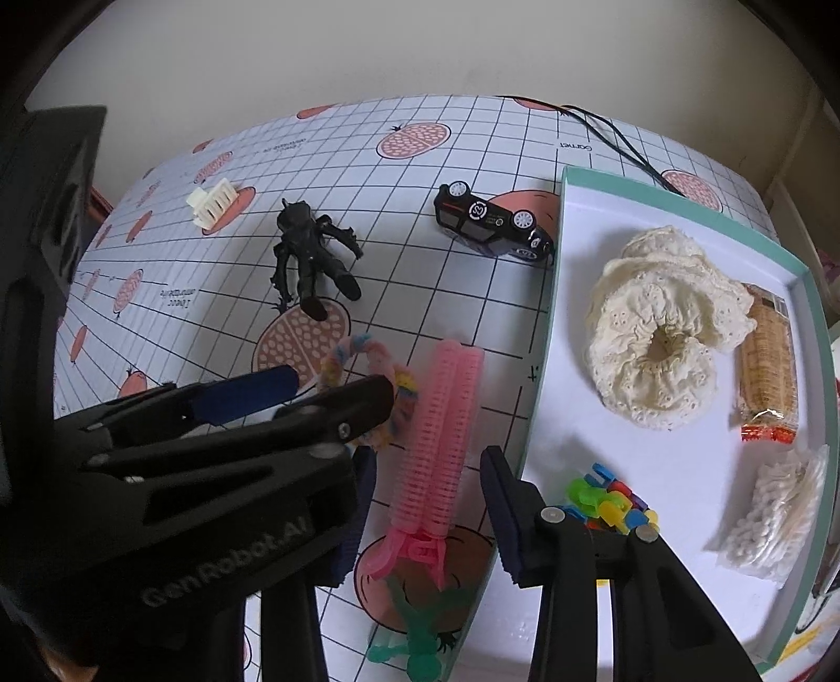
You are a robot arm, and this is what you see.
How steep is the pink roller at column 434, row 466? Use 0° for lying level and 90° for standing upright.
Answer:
0°
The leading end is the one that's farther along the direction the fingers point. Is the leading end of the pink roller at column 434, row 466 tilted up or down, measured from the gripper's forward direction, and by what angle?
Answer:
up by 59°
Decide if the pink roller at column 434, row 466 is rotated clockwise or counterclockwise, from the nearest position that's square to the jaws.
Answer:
clockwise
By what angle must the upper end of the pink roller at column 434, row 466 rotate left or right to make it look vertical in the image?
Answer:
turn it left by 14°
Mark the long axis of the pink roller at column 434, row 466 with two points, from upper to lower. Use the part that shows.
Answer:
column 462, row 343 and column 403, row 586
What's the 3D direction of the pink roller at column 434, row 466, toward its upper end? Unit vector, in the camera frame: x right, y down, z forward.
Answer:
(0.24, -0.90, 0.36)
